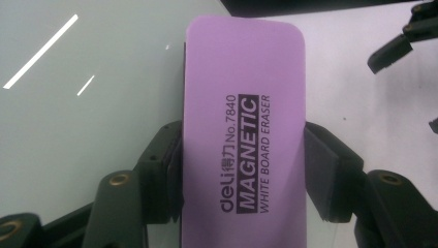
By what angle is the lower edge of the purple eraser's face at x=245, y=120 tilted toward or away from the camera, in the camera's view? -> Toward the camera by 8 degrees
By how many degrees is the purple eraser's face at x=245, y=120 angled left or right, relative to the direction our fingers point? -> Right by 7 degrees
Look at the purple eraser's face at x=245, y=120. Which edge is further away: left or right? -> The right edge
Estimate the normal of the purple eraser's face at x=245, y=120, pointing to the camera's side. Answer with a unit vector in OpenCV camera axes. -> (0.12, -0.11, -0.99)
